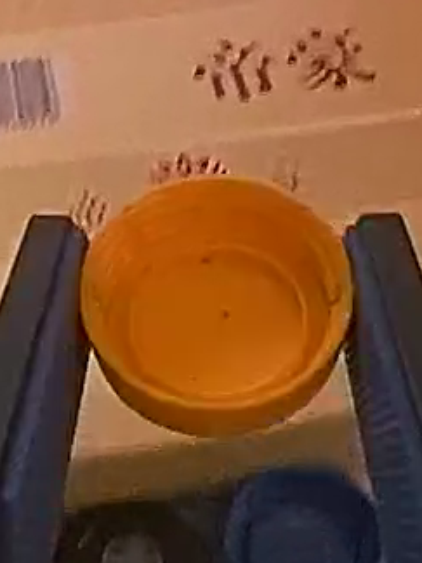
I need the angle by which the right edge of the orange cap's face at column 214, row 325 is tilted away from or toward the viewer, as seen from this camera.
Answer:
1 degree away
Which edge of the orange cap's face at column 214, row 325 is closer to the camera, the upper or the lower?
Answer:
lower
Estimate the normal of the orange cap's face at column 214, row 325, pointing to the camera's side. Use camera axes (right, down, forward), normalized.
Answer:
x=0.01, y=-0.54, z=-0.84
